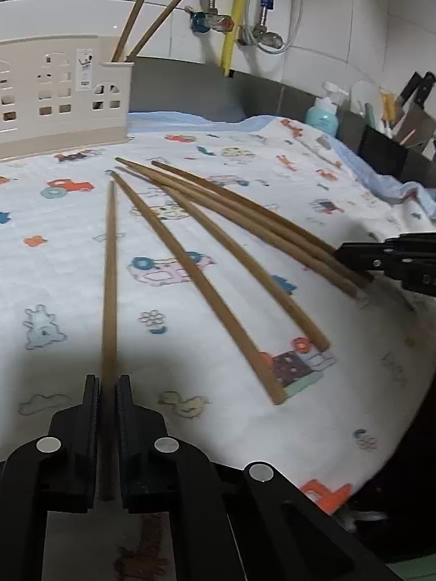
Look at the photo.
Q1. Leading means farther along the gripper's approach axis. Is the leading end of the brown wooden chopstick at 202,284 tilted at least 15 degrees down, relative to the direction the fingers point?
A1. no

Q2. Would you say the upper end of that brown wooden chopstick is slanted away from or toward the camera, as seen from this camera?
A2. away

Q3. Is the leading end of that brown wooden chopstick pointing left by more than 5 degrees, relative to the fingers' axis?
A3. yes

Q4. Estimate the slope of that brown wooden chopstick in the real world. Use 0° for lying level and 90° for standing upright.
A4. 0 degrees

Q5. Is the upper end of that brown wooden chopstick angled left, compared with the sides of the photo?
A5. yes

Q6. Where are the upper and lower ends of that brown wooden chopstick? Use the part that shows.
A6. 112,172 and 281,403

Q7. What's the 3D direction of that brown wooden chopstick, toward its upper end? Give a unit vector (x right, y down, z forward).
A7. [-0.53, -0.69, 0.50]

